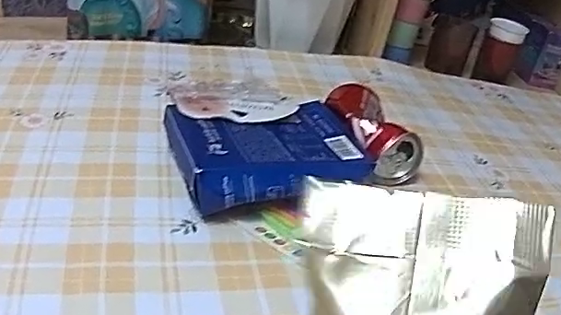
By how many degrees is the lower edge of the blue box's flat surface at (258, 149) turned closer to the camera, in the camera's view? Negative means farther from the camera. 63
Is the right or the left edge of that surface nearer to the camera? left
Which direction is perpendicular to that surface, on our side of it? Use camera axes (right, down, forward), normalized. [0.20, -0.86, -0.46]
